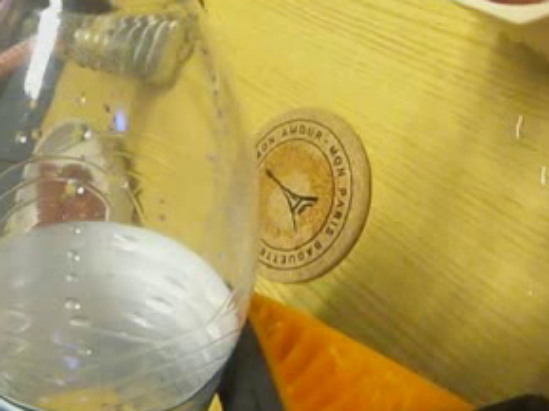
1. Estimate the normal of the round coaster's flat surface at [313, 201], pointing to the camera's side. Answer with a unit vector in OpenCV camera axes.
x=-0.76, y=-0.10, z=-0.65
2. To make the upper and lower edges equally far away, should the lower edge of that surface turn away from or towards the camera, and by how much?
Turn it away from the camera by 8°
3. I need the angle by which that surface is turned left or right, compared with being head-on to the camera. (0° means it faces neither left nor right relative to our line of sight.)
Left by 46°
